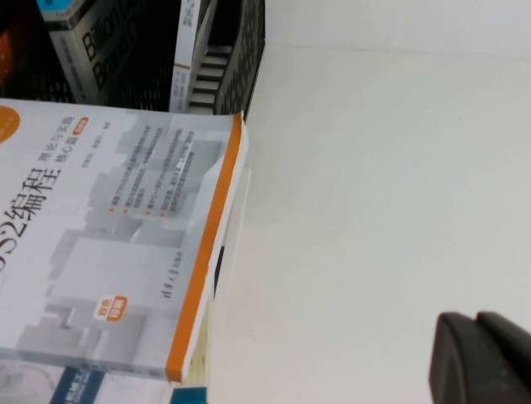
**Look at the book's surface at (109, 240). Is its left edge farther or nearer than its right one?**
Farther

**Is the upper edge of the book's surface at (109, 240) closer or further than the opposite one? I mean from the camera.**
Further

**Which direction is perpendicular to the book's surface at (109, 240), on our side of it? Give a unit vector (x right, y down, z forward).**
x=-0.09, y=-0.66, z=-0.74

